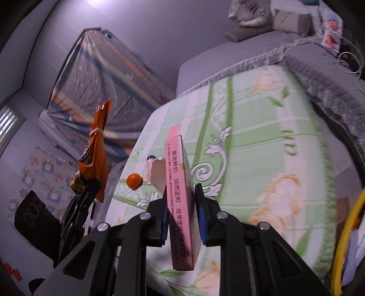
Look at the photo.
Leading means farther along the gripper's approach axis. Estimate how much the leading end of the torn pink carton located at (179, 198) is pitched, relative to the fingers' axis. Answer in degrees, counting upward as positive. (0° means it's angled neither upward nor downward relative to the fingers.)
57
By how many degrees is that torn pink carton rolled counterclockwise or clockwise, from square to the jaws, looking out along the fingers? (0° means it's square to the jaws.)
7° counterclockwise
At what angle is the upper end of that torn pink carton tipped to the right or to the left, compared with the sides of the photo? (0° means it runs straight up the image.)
6° to the left
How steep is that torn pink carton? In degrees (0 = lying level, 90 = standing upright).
21°
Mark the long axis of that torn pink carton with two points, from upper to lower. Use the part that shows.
(172, 124) and (188, 271)
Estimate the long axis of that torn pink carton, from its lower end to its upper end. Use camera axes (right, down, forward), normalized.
(-0.10, -0.93, 0.36)
